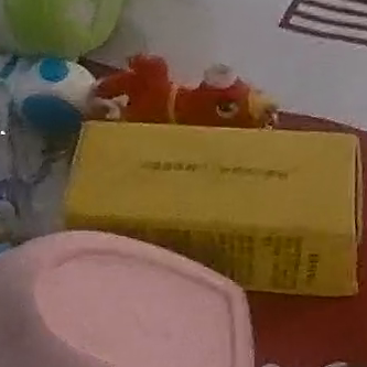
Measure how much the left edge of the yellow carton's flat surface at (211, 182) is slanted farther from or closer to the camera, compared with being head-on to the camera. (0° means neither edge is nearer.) Farther by 4°.
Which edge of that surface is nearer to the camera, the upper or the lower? Lower.
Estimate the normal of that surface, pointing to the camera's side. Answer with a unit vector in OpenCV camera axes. x=-0.08, y=-0.55, z=-0.83
